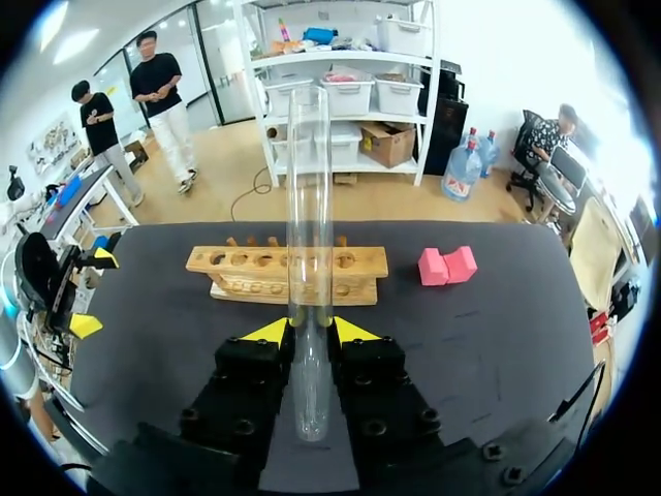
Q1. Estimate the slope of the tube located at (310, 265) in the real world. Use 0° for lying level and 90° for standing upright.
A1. 36°

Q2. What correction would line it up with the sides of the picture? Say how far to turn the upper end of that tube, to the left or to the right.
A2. turn it right by 1°

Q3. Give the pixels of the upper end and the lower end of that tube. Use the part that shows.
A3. (309, 87) and (314, 441)

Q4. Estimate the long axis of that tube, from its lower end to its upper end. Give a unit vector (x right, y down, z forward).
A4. x=-0.01, y=-1.00, z=0.00

